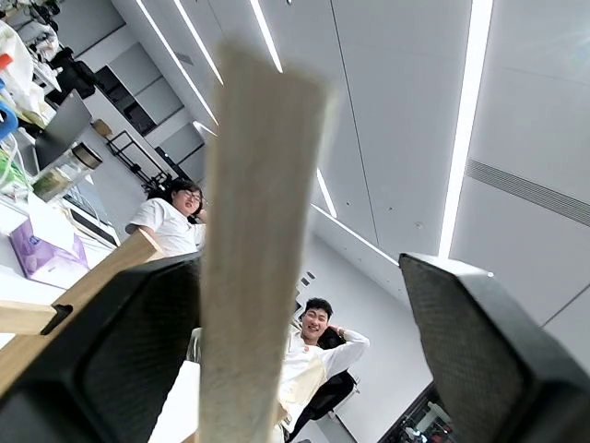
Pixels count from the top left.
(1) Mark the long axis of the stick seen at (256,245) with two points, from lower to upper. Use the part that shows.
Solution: (235,442) and (276,55)
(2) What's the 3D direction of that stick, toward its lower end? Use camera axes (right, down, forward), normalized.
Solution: [-0.14, 0.96, 0.24]
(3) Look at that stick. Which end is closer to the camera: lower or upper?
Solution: the upper end
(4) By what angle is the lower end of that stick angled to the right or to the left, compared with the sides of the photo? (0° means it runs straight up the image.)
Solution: to the left by 6 deg
